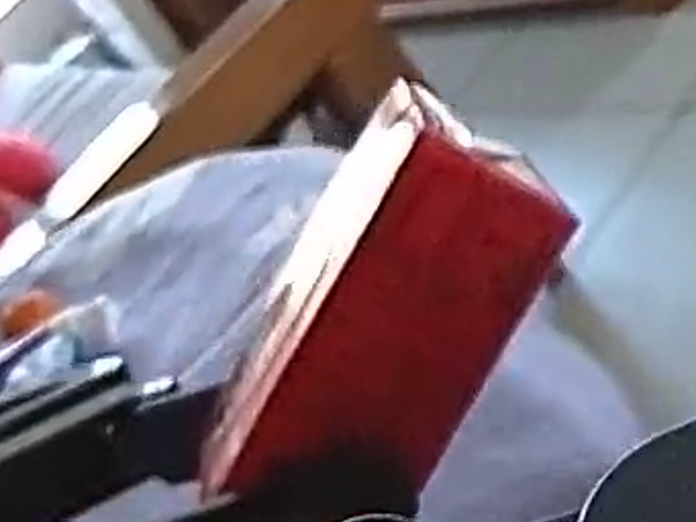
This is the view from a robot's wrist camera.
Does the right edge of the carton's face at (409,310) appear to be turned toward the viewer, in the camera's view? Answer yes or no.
No

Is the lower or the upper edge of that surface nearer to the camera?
Upper

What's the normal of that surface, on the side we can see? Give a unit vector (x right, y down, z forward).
[0.10, 0.32, -0.94]

